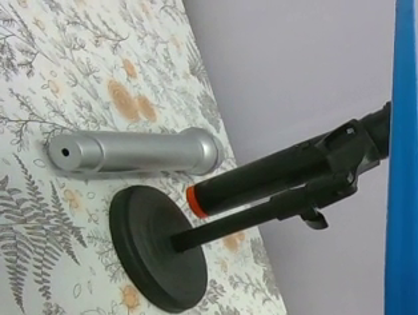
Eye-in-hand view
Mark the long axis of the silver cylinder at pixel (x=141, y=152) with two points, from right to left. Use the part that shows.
(x=224, y=152) and (x=47, y=152)

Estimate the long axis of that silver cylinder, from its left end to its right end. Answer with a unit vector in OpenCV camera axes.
(0.44, -0.03, 0.90)

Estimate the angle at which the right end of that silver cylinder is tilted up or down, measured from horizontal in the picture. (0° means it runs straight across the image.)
0°.

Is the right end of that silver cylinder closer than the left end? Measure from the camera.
No.

